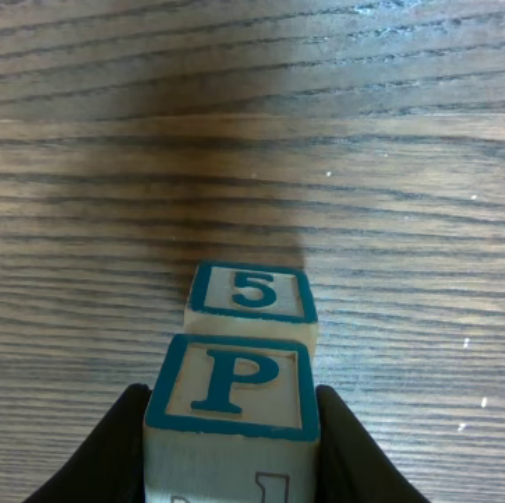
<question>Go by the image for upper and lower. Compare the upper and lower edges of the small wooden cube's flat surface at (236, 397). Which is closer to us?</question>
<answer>the lower edge</answer>
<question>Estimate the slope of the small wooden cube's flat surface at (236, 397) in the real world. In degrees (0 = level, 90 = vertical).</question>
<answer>88 degrees</answer>
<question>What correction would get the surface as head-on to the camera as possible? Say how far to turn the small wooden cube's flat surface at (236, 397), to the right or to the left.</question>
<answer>turn it 6 degrees to the left</answer>
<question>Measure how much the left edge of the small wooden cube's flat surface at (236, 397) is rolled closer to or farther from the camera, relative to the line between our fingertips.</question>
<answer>2 degrees closer to the camera</answer>
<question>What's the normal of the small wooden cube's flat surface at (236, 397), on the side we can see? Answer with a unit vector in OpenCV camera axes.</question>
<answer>[0.08, -0.92, -0.38]</answer>
